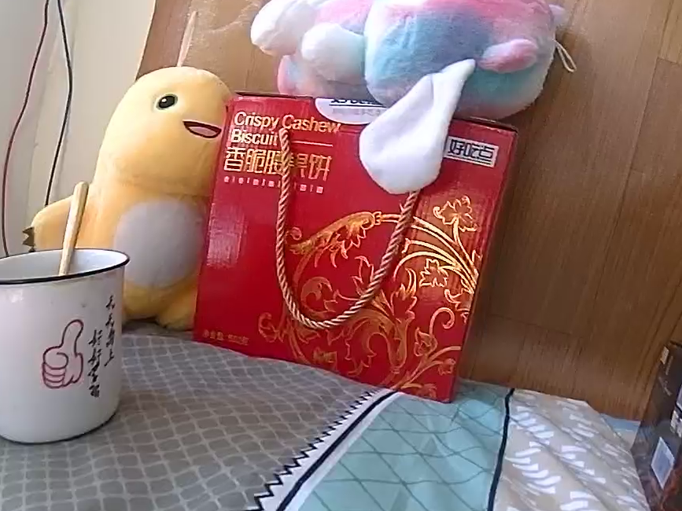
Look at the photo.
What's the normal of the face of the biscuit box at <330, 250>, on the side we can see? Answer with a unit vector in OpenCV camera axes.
(-0.30, 0.06, -0.95)

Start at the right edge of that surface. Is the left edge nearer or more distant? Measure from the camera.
more distant

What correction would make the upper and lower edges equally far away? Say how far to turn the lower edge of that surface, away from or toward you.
turn it toward me by 3°

